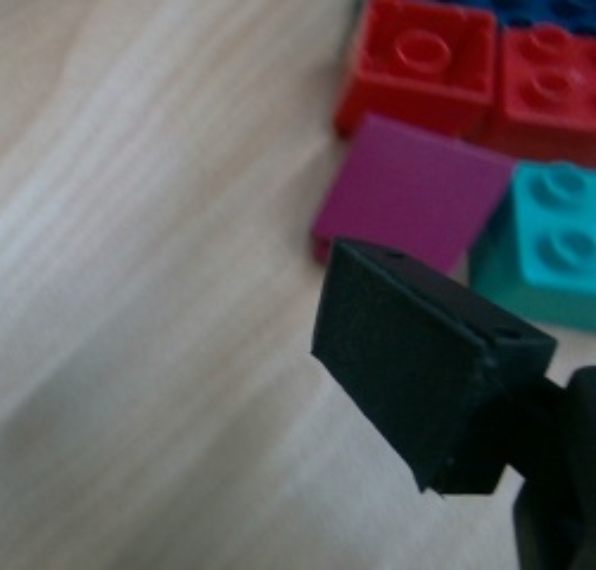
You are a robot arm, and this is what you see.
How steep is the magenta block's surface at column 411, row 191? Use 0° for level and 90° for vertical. 29 degrees.
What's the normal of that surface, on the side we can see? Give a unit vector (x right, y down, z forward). [0.06, 0.04, -1.00]
